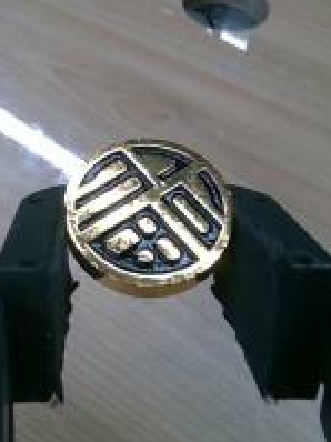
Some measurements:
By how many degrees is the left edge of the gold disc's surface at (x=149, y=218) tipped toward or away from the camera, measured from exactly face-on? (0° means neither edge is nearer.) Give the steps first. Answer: Normal (right, down, forward): [0.05, -0.53, -0.85]
Result: 2 degrees toward
